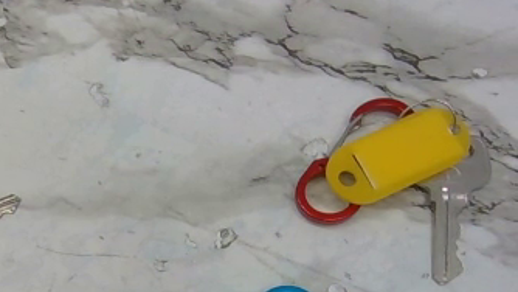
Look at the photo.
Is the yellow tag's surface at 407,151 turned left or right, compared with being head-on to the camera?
right
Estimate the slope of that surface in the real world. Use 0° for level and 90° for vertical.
6 degrees
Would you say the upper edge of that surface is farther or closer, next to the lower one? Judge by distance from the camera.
farther
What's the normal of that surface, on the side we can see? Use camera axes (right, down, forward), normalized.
(0.20, -0.46, -0.87)
